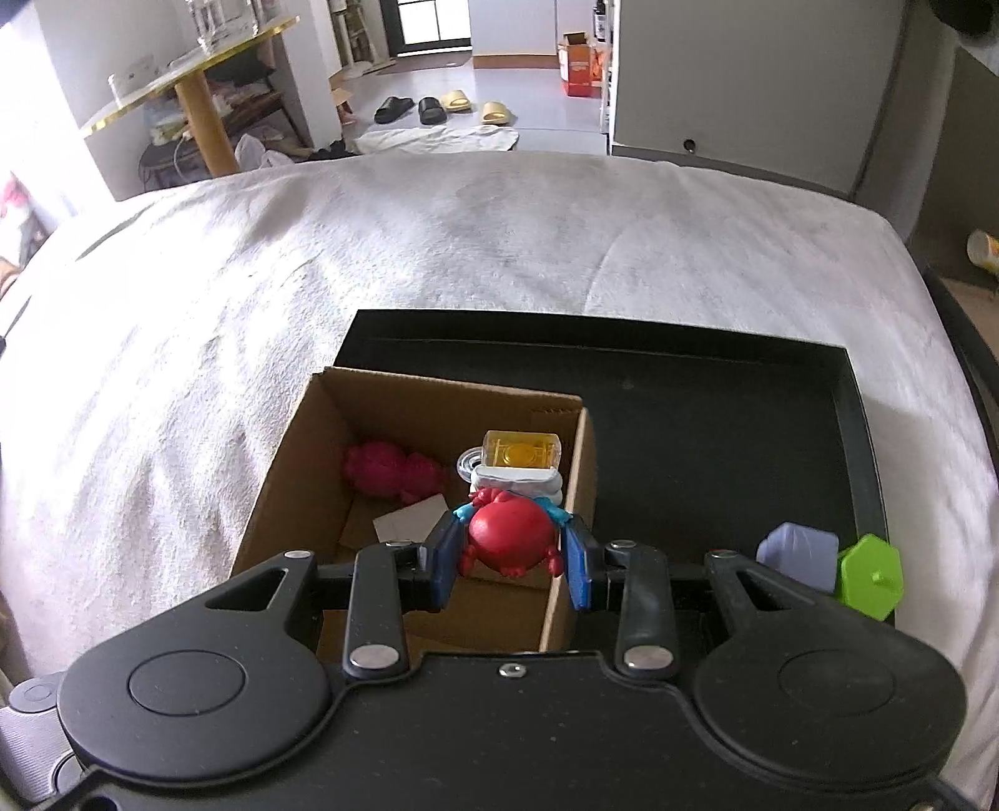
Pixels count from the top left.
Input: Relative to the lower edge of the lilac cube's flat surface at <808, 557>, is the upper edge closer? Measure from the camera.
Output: no
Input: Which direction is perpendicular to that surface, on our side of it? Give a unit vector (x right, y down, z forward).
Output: (-0.06, -0.51, -0.86)
